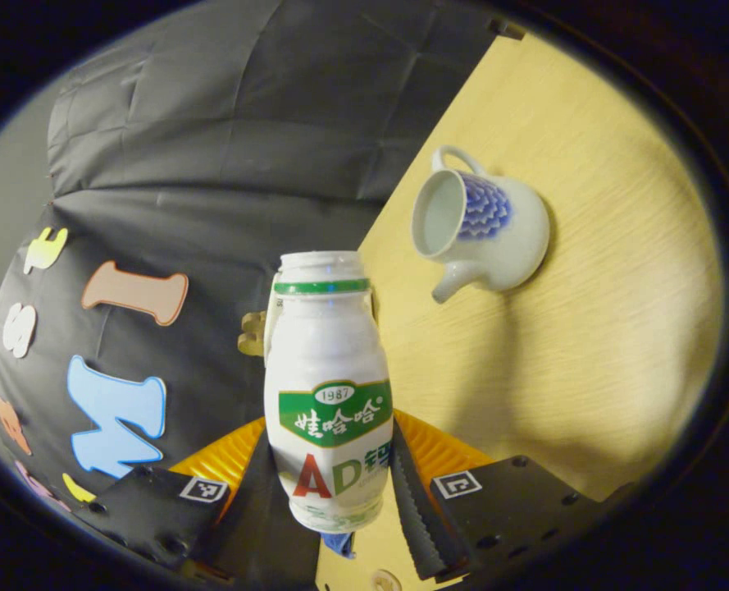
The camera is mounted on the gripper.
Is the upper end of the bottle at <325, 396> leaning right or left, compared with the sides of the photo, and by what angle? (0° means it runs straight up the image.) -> Left by 6 deg
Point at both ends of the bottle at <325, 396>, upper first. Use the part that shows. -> <311, 251> and <342, 533>
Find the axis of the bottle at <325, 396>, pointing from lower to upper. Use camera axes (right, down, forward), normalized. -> (-0.09, -0.99, 0.08)
